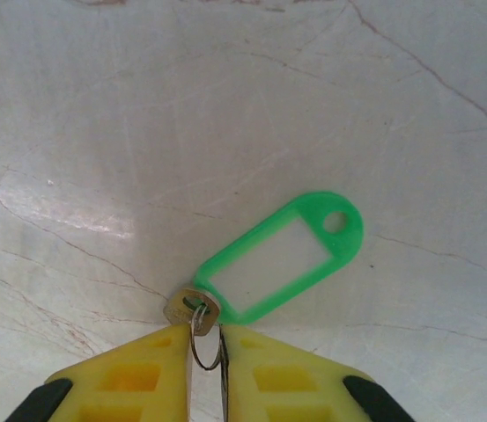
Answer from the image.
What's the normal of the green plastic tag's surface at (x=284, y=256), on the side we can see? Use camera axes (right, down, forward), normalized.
x=0.07, y=0.37, z=-0.92
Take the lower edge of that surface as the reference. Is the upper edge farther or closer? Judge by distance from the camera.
closer
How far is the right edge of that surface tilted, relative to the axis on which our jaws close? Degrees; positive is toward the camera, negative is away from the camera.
2
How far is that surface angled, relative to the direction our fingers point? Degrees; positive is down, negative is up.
-4
